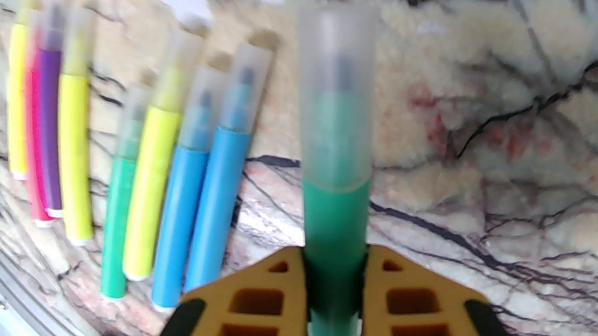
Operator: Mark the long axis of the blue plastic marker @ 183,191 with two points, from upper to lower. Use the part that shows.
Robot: 213,67 and 164,311
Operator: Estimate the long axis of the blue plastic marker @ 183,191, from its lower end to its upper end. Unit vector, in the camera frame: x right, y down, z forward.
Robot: (0.27, -0.93, -0.26)
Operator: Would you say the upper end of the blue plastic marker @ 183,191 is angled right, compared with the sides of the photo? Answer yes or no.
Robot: Yes.
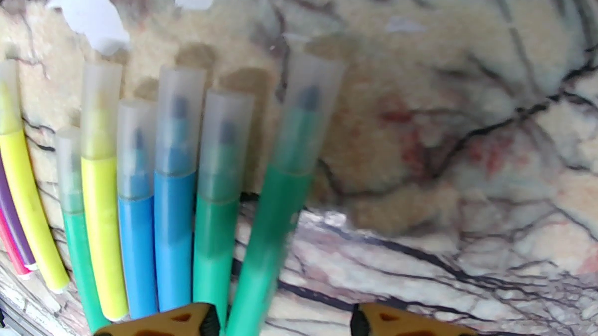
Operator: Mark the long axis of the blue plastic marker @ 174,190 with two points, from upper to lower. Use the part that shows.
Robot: 186,67 and 174,311
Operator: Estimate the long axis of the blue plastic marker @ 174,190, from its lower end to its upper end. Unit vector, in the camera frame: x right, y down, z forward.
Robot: (0.18, -0.93, -0.32)
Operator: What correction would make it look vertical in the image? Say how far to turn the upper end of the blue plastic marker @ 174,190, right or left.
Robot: Turn it 3° left.
